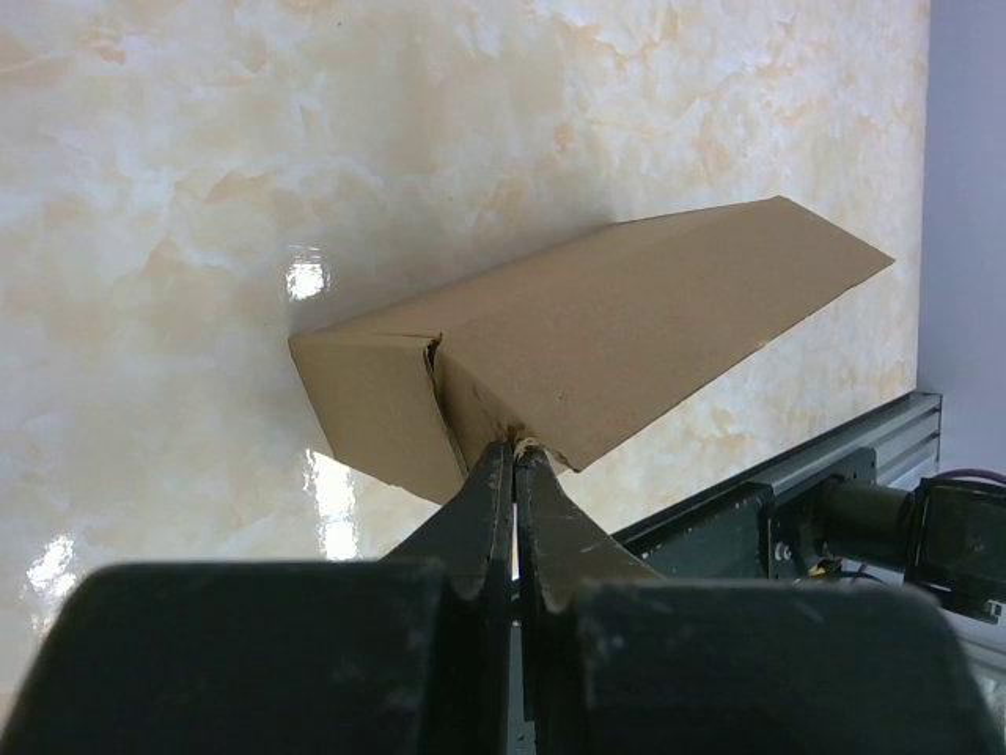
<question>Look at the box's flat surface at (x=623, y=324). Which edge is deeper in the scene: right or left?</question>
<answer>Right.</answer>
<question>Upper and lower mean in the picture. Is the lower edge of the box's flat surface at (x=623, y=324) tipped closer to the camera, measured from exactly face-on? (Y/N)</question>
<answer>Y</answer>
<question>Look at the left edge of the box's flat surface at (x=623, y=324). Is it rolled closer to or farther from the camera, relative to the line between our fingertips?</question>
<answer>Closer.</answer>
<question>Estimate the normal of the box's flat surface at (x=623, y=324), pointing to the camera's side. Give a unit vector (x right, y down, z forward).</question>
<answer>(0.15, -0.72, -0.68)</answer>
